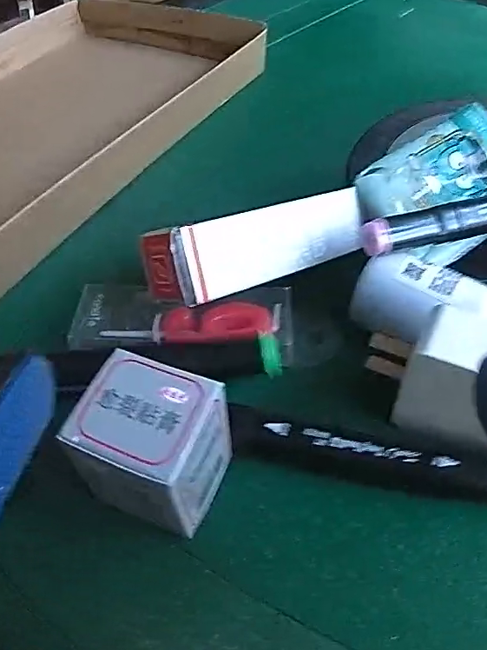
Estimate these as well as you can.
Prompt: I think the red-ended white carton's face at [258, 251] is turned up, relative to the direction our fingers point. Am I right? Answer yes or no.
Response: yes

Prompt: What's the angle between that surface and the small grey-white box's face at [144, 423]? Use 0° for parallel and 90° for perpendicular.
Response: 54 deg

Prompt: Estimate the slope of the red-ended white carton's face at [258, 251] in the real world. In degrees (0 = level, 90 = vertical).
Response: 59 deg

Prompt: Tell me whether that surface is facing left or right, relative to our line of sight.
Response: right

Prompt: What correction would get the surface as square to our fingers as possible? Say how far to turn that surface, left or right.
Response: turn it left by 39 deg

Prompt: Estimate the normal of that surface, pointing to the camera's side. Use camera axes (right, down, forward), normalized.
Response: (0.59, 0.11, -0.80)

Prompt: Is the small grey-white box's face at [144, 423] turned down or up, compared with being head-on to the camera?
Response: up

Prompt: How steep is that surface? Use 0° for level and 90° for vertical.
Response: 8 deg

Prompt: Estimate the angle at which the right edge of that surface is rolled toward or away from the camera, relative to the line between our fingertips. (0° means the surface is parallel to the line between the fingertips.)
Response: toward by 2 deg

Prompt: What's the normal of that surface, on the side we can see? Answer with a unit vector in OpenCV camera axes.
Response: (-0.05, -0.54, -0.84)

